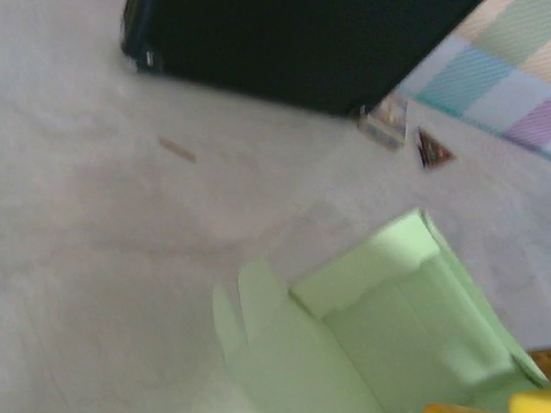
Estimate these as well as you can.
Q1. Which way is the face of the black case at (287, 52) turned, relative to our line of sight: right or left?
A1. right

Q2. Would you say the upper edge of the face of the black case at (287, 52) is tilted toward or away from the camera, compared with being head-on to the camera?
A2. toward

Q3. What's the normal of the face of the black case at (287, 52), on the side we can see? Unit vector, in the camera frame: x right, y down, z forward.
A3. [0.16, 0.89, -0.44]

